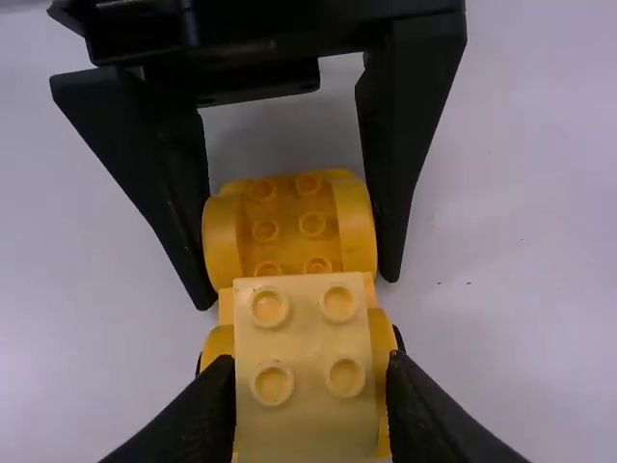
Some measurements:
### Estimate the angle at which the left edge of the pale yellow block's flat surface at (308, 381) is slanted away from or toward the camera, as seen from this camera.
2 degrees toward

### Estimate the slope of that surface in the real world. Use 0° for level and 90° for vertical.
13 degrees

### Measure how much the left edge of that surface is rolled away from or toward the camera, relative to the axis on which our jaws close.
3 degrees toward

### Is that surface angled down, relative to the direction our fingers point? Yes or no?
no

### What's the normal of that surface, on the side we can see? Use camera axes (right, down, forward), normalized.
x=0.04, y=-0.22, z=-0.97

